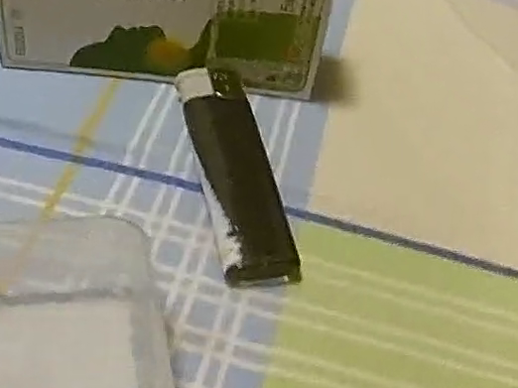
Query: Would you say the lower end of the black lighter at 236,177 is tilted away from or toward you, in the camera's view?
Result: Toward
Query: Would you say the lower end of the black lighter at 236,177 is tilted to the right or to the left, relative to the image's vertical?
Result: Right
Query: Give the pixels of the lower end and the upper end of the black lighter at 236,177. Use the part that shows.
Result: 265,290 and 204,66
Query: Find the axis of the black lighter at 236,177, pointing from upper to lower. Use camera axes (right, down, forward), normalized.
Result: (0.22, 0.77, -0.60)
